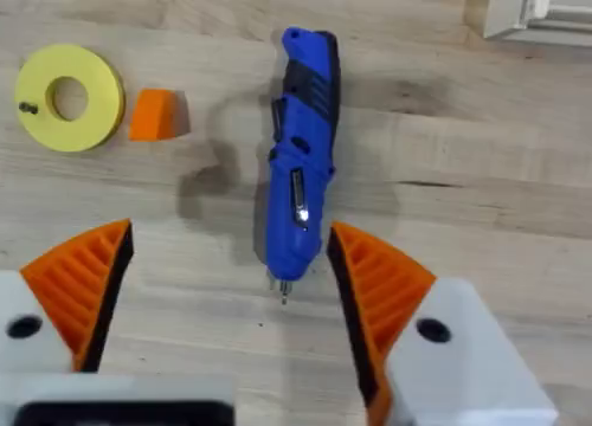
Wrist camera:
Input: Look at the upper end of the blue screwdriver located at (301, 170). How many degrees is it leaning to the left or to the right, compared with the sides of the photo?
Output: 6° right
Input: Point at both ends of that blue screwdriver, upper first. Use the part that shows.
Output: (316, 28) and (286, 303)
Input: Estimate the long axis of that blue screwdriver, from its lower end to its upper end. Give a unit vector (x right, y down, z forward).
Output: [0.10, -0.99, -0.14]
